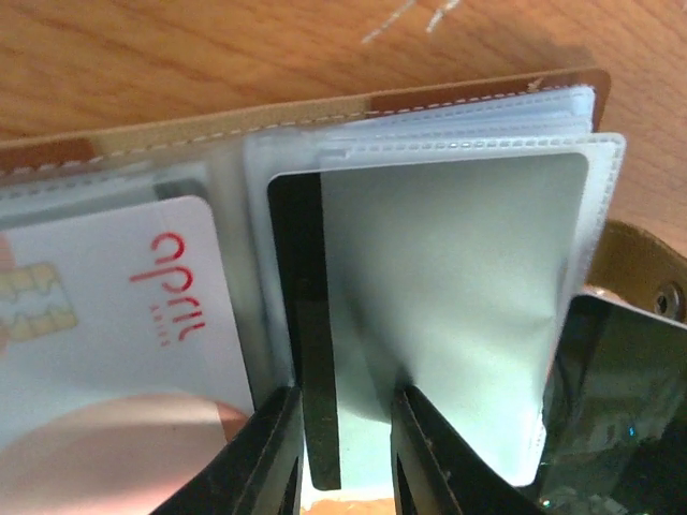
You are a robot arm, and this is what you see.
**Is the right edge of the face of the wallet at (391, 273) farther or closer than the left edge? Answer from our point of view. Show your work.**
Normal (right, down, forward): (0.16, 0.42, -0.89)
Result: farther

